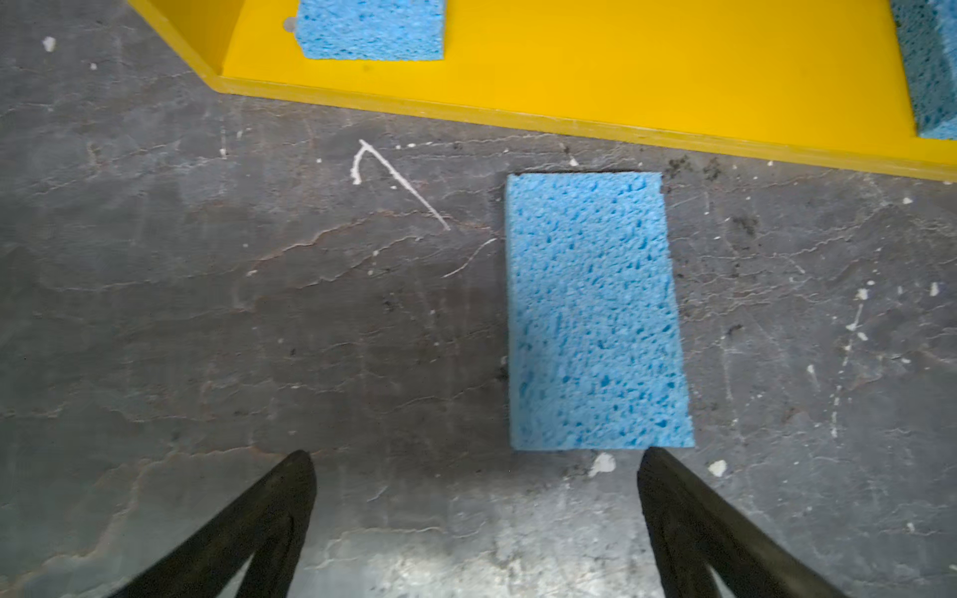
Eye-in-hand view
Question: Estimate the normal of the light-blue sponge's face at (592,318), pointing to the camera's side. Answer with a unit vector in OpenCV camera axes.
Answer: (-0.01, -0.18, -0.98)

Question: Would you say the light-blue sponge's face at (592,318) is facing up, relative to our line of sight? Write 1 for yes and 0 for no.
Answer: 1

